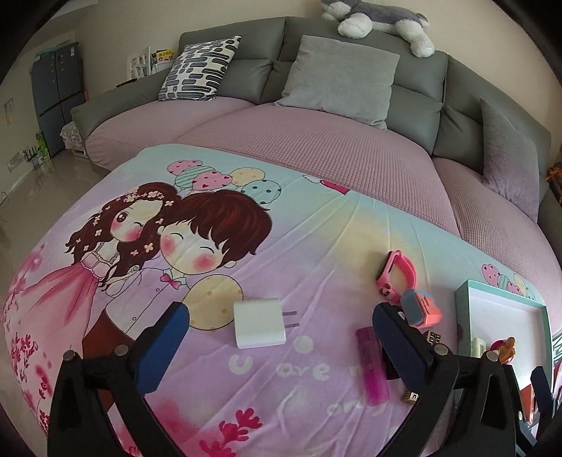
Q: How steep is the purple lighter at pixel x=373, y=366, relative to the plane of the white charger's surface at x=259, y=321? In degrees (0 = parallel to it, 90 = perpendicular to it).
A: 2°
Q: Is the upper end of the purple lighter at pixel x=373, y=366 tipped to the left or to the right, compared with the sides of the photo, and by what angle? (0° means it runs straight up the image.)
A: to the left by 10°
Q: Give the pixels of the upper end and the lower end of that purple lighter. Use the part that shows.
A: x=365, y=326 and x=379, y=405
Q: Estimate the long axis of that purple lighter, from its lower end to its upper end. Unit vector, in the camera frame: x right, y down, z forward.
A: [-0.08, -0.75, 0.66]
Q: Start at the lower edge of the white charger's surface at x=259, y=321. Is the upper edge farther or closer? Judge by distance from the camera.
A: farther
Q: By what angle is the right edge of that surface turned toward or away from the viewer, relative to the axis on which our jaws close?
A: away from the viewer by 4°
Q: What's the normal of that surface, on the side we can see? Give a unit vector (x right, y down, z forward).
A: [0.09, -0.69, -0.72]
